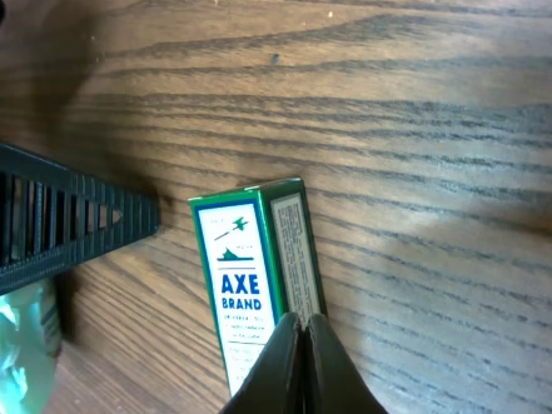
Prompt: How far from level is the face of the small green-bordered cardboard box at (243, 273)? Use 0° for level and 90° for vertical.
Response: 2°

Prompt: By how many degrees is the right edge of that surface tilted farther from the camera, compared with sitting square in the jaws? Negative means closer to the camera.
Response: -27

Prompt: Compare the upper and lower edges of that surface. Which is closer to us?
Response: Upper

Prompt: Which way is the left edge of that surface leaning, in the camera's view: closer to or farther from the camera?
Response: Farther

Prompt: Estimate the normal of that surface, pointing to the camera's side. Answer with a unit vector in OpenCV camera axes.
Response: [-0.52, 0.18, -0.84]

